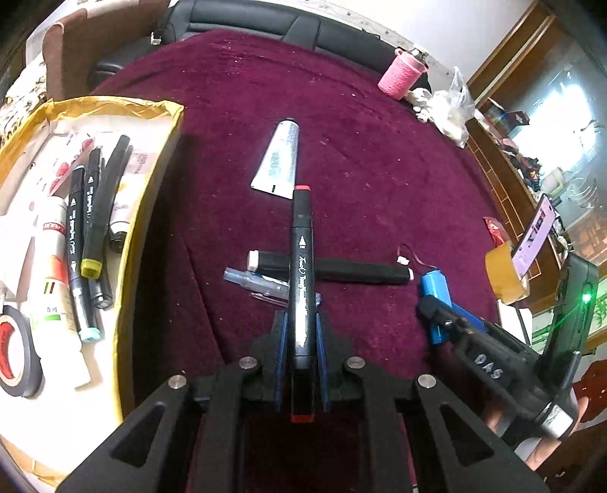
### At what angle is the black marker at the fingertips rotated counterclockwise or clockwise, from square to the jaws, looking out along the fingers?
1 degree counterclockwise

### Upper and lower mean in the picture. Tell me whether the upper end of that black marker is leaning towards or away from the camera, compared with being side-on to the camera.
away

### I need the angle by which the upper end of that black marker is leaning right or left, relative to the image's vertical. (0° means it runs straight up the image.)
1 degree left

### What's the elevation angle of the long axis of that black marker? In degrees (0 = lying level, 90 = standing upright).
2 degrees

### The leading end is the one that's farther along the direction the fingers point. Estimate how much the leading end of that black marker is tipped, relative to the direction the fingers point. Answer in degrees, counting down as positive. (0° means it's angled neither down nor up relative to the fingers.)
-51

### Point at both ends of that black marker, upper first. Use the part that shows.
[301, 185] and [303, 422]

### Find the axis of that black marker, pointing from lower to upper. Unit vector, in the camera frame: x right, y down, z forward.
(-0.01, -0.90, 0.44)

